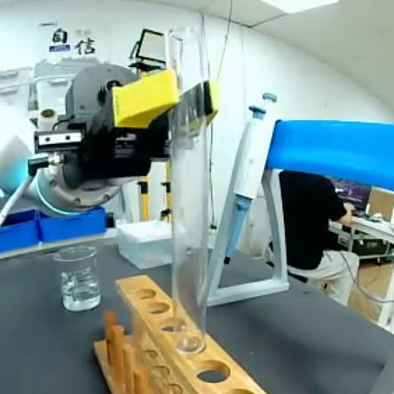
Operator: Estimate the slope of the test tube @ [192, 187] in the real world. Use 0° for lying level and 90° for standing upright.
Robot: 89°.
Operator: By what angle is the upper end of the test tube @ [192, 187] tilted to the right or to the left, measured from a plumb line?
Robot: To the right by 1°.
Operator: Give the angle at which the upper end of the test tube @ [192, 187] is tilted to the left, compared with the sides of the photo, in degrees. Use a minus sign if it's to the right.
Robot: 0
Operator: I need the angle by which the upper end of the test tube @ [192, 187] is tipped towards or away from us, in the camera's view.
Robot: Towards us by 5°.
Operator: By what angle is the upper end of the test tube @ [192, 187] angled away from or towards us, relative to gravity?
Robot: Away from us by 1°.
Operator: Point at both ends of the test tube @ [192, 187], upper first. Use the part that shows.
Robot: [189, 28] and [187, 352]
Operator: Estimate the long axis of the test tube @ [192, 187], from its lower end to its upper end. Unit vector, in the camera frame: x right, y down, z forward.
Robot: (0.02, -0.99, -0.10)
